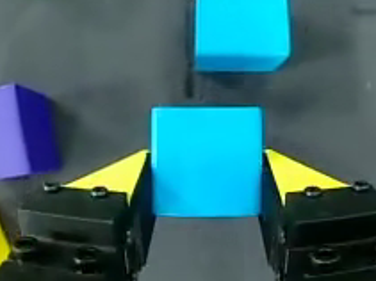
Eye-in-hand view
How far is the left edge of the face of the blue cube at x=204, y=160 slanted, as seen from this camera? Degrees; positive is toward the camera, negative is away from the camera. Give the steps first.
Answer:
Normal (right, down, forward): x=-0.05, y=-0.08, z=-1.00
Result: 0
